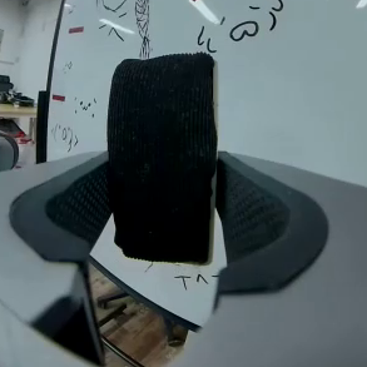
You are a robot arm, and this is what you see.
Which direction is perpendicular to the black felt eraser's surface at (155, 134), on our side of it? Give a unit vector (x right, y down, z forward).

x=-0.16, y=0.37, z=-0.92

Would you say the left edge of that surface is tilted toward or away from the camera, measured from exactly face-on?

away

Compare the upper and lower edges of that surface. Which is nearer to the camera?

upper

